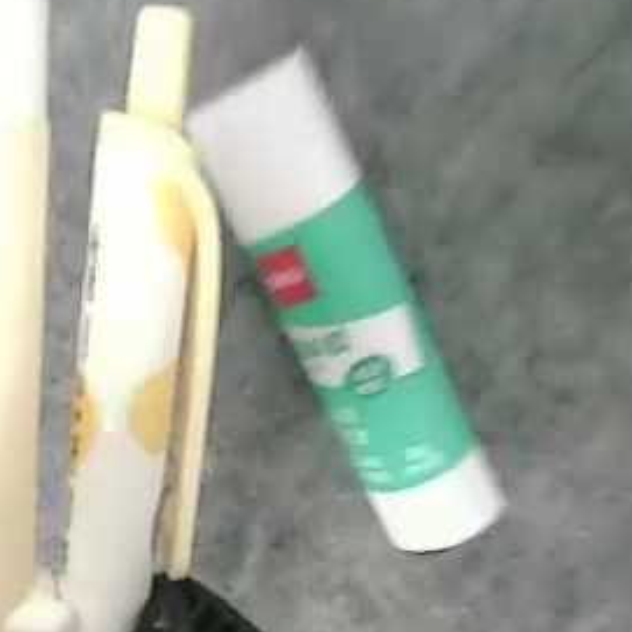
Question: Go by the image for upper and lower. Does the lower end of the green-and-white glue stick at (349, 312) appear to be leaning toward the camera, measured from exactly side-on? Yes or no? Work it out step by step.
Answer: Ends: lower (462, 542); upper (238, 83)
Axis, upper to lower (right, down, forward): [0.43, 0.86, 0.29]
Result: No.

